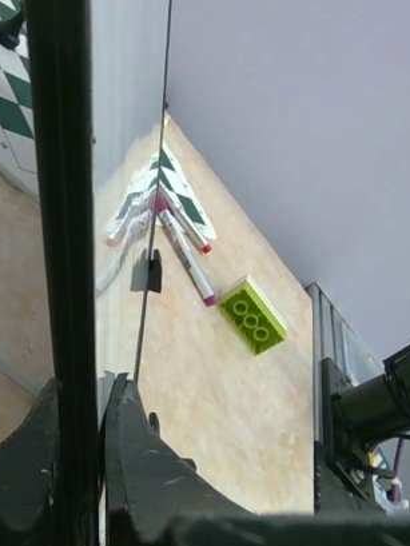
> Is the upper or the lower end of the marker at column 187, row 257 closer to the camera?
lower
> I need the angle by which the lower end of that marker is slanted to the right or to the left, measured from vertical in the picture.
28° right
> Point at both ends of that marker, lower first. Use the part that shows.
column 213, row 305 and column 161, row 209
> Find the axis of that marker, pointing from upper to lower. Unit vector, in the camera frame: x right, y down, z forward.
[0.46, 0.84, -0.28]
